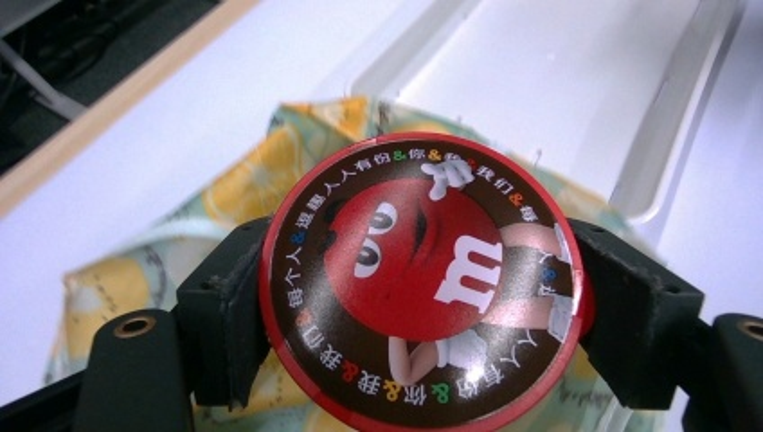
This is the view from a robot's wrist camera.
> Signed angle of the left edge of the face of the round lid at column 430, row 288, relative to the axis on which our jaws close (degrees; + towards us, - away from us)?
-2
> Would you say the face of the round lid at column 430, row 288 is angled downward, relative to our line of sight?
No.
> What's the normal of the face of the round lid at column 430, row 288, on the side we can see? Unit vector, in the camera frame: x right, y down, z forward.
[-0.03, -0.33, -0.94]
